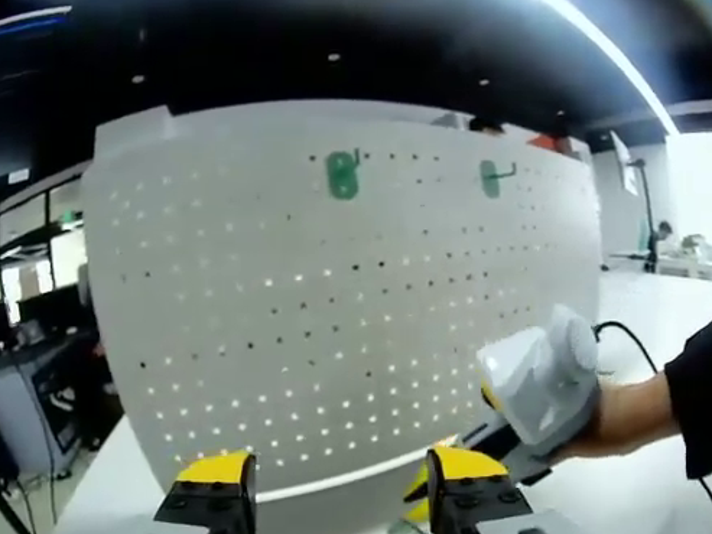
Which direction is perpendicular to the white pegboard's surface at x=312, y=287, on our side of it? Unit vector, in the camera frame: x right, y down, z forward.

[0.33, 0.03, -0.94]

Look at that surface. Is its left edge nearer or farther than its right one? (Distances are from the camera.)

Nearer.

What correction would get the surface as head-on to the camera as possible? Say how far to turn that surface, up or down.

Turn it up by 5°.

